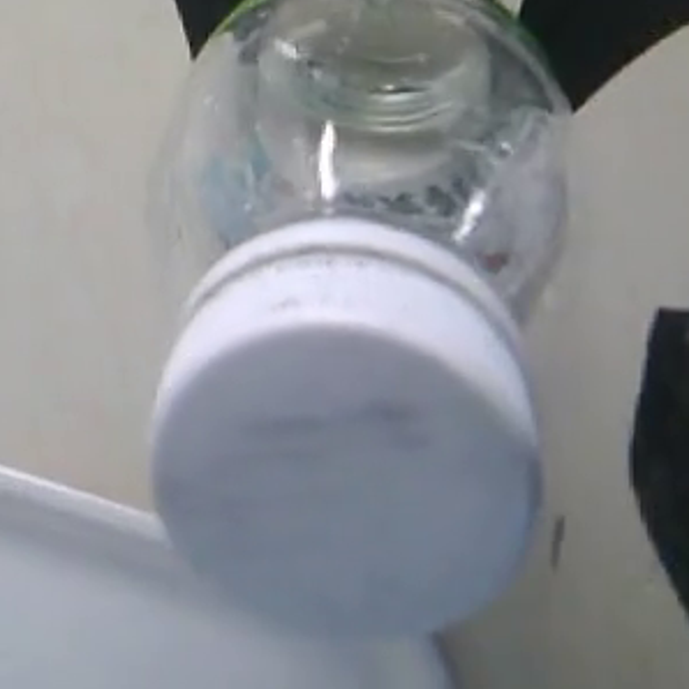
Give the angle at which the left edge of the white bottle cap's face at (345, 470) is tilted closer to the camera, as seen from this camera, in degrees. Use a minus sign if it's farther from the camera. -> -10
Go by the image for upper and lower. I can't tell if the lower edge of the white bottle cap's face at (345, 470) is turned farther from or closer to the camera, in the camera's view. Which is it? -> Farther
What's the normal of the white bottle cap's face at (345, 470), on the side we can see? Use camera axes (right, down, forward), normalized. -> (-0.13, 0.51, -0.85)
